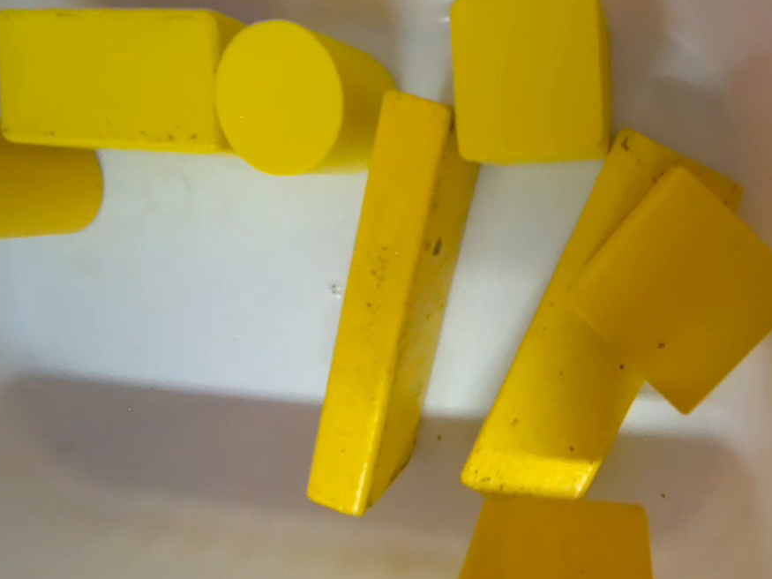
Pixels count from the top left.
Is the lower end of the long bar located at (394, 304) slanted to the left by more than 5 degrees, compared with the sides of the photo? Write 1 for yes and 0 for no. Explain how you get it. Ends: lower (345, 514); upper (441, 104)
Result: 1
